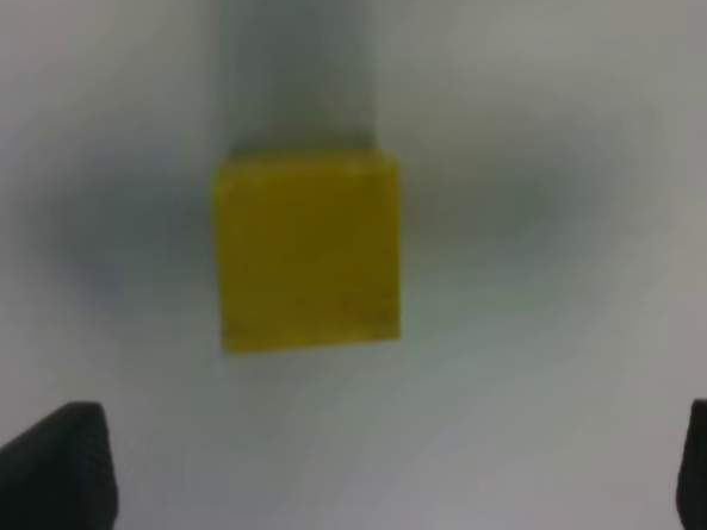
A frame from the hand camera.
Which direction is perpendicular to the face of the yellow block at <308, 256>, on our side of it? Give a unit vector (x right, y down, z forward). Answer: (0.11, 0.19, -0.98)
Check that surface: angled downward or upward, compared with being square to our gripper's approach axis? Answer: up
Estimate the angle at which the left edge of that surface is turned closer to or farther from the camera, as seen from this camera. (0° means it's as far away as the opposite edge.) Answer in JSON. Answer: {"direction": "closer", "degrees": 3}
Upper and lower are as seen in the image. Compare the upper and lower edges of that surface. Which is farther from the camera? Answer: lower
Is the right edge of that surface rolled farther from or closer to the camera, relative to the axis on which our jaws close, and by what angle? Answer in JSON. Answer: {"direction": "farther", "degrees": 9}
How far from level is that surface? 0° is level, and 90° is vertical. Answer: 2 degrees
